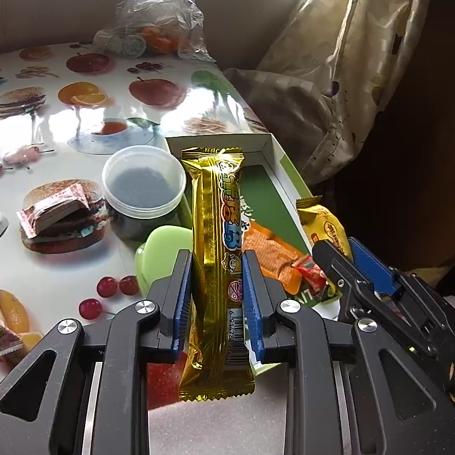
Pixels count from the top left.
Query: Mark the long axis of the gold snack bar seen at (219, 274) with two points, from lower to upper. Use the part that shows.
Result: (223, 400) and (214, 146)
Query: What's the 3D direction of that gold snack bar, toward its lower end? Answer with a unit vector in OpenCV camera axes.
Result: x=0.05, y=0.97, z=-0.26
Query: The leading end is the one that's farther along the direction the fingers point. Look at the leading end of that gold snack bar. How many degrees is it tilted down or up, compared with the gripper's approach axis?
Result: up by 52 degrees
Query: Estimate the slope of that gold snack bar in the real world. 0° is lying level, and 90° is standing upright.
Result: 13 degrees
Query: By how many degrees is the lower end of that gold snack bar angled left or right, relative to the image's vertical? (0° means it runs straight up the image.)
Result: right by 2 degrees
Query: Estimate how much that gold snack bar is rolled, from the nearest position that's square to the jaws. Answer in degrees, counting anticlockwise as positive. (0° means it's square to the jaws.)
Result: 2
